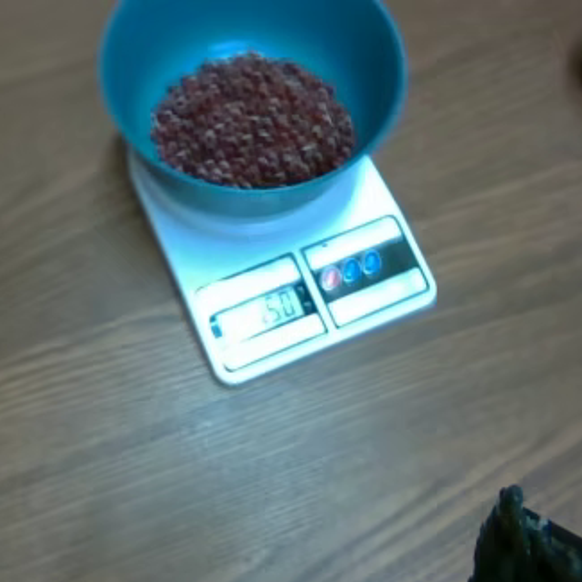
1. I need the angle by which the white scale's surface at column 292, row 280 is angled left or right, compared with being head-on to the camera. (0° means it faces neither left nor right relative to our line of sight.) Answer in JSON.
{"direction": "right", "degrees": 11}
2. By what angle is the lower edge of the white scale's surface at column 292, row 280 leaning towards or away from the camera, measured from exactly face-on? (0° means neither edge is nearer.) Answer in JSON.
{"direction": "towards", "degrees": 16}
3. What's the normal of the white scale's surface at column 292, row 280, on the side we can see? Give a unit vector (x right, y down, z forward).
[0.18, -0.26, -0.95]
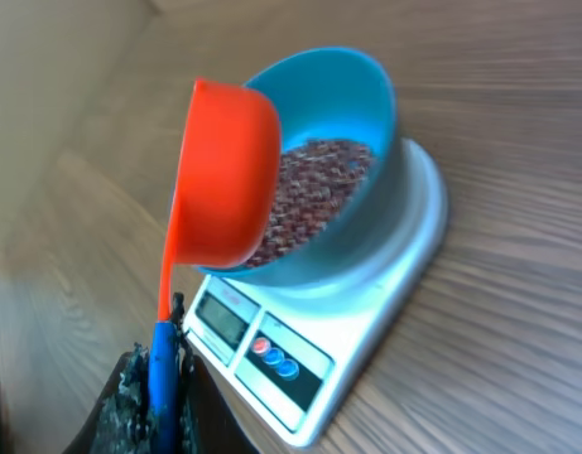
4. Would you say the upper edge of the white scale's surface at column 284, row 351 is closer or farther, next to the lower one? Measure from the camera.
Farther.
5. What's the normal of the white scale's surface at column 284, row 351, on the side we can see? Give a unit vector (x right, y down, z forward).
[-0.57, -0.36, -0.74]
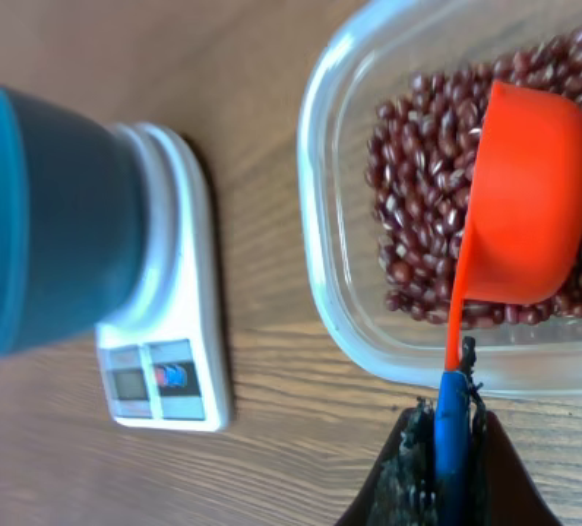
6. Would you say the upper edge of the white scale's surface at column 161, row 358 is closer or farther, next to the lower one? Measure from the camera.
Closer.
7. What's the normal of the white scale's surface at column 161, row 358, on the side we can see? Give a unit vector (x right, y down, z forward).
[-0.79, 0.10, -0.61]
